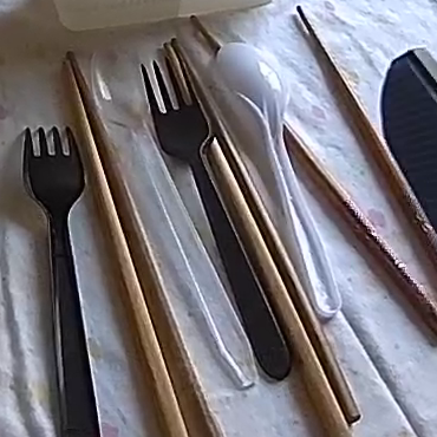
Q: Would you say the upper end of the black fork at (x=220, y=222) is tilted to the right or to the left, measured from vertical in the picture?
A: Left.
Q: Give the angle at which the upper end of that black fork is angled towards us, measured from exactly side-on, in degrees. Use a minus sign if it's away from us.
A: -28
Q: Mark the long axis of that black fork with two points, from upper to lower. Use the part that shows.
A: (x=156, y=63) and (x=283, y=378)
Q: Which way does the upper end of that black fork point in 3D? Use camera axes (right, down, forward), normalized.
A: [-0.33, -0.83, 0.45]
